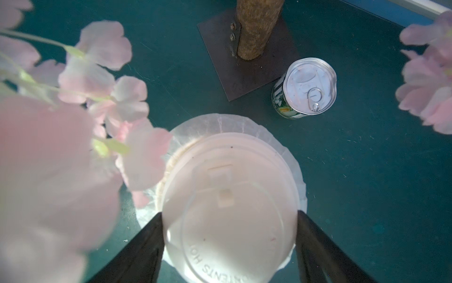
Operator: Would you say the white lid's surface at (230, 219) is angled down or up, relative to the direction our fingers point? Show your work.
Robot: Normal (right, down, forward): x=0.04, y=-0.05, z=-1.00
Fingers: x=0.00, y=-0.47, z=0.88
Result: Up
